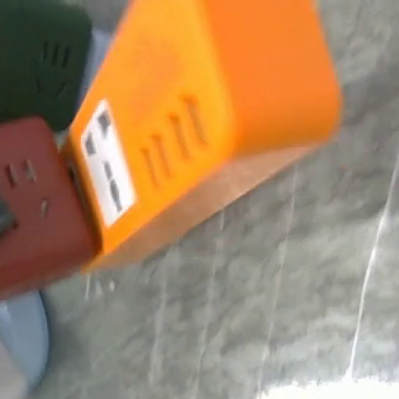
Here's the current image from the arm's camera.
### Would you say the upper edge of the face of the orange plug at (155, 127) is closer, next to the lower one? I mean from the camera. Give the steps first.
Normal (right, down, forward): [-0.86, 0.17, -0.49]
Result: Yes.

